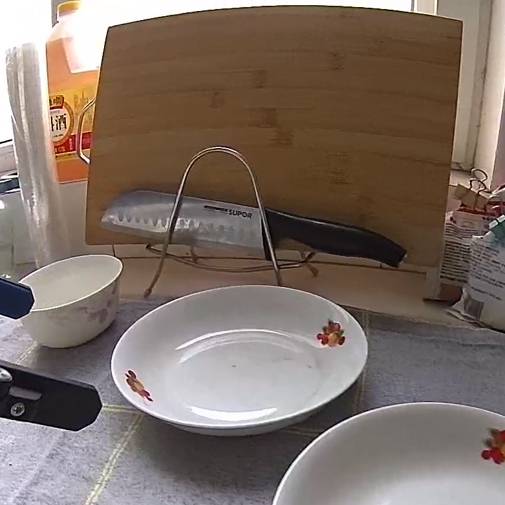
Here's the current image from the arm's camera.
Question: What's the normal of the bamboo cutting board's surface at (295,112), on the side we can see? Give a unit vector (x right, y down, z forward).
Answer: (-0.25, 0.04, -0.97)

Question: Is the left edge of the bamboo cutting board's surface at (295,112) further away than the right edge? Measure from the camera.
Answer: yep

